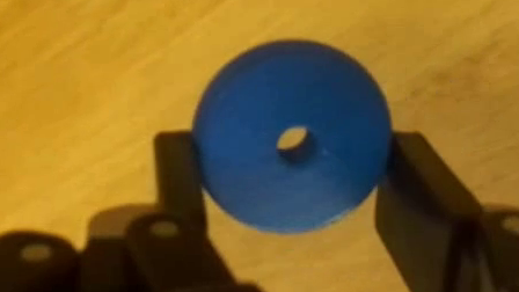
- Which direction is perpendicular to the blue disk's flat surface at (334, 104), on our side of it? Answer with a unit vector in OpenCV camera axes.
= (0.08, 0.16, -0.98)
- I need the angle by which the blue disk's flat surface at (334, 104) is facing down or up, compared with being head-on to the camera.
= 7° down
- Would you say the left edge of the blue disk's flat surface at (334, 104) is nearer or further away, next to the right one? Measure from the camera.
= Nearer
